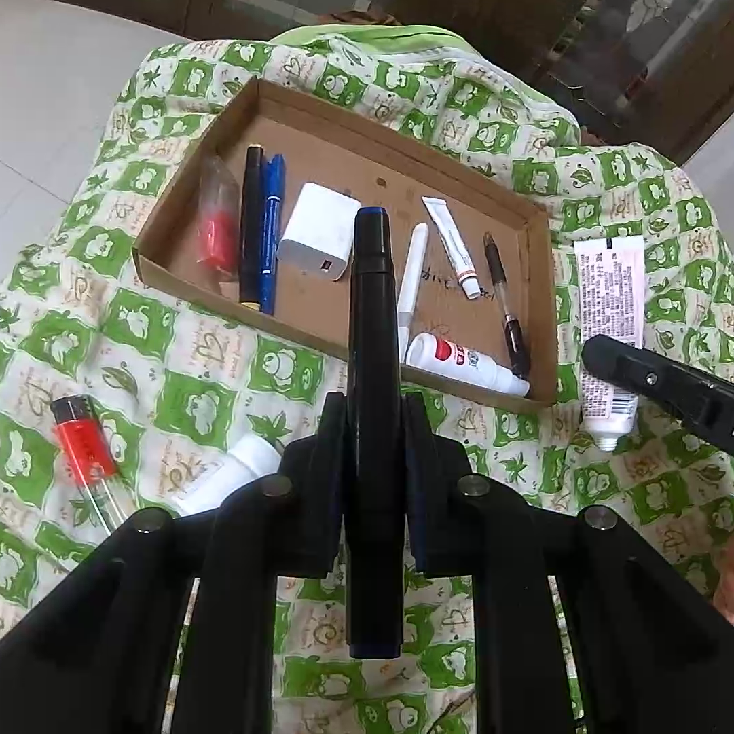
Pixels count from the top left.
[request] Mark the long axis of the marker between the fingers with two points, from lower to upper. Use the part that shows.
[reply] (376, 659) and (373, 206)
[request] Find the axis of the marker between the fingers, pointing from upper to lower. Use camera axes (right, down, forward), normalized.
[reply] [0.00, 0.93, -0.36]
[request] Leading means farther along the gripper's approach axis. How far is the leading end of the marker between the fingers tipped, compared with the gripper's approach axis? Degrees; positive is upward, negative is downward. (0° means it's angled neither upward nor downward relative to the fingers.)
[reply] 44
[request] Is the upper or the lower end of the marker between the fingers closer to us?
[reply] The lower end
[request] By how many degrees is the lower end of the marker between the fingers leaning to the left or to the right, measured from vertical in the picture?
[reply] 0°
